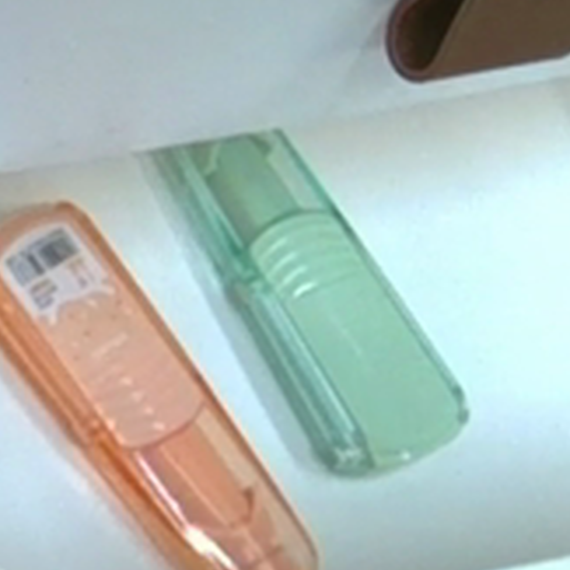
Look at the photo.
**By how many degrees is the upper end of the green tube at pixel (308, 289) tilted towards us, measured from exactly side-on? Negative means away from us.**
-6

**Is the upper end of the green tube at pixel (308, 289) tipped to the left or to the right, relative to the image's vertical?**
To the left

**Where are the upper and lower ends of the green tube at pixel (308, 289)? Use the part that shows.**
(207, 126) and (414, 459)

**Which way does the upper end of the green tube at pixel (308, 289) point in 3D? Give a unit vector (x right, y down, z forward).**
x=-0.49, y=-0.86, z=0.12

